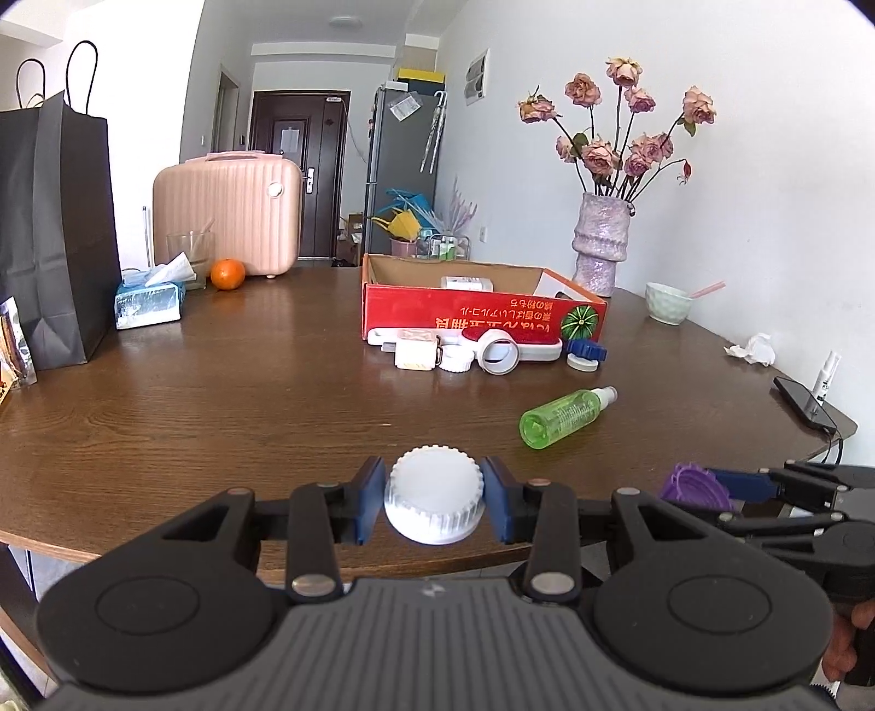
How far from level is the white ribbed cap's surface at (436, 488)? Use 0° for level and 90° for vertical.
9 deg

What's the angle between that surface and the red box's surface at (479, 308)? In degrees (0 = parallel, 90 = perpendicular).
82 deg

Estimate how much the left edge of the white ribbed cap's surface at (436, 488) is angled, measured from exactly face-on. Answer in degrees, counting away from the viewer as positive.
-3

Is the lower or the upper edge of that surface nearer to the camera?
The lower edge

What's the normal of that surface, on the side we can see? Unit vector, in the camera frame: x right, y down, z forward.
(0.04, -0.86, -0.52)

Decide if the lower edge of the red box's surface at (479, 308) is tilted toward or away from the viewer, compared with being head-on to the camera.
Away from the viewer

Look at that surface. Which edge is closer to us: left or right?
The left edge

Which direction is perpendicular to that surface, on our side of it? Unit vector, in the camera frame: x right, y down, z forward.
(0.18, 0.39, -0.91)

